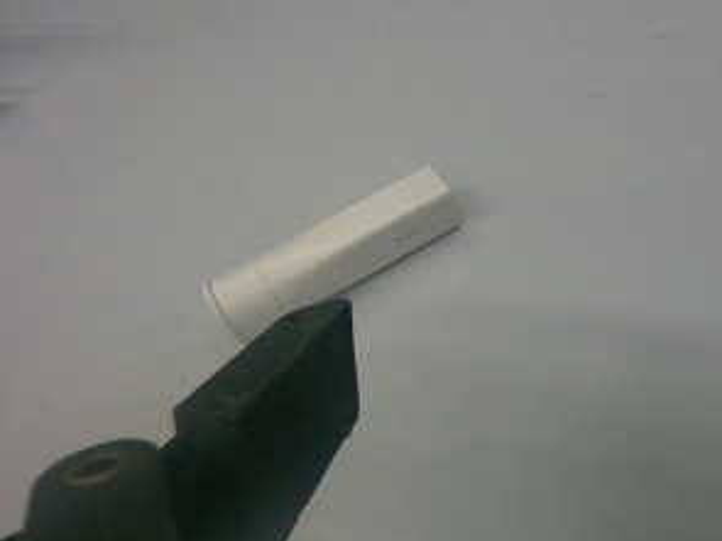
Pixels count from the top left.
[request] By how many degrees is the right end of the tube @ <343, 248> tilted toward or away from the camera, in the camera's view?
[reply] 2° away
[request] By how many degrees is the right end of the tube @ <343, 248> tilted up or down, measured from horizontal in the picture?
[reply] 28° up
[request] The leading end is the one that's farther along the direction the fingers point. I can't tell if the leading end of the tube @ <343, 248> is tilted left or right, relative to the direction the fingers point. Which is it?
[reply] right
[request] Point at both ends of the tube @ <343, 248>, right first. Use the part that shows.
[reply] <455, 189> and <219, 315>
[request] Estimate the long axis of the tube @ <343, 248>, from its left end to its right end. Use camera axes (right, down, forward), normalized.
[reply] x=0.87, y=-0.50, z=0.04
